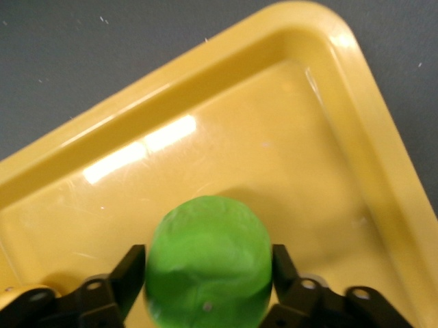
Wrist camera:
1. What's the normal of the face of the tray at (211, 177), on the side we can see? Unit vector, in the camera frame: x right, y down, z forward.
x=-0.17, y=0.09, z=-0.98
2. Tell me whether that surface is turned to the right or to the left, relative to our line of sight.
left
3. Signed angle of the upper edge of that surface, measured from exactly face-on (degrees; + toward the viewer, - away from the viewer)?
8
